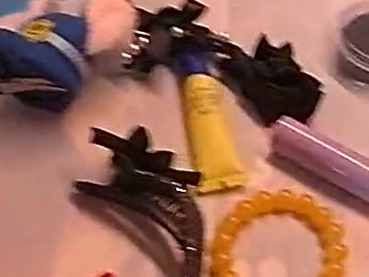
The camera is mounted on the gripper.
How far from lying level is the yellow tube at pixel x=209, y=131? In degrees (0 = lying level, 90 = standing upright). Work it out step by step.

Ends: upper x=193, y=71; lower x=224, y=191
Axis, lower to upper (right, down, forward): [-0.19, -0.83, 0.53]
Up: [0.03, -0.66, -0.75]
Result: 8 degrees

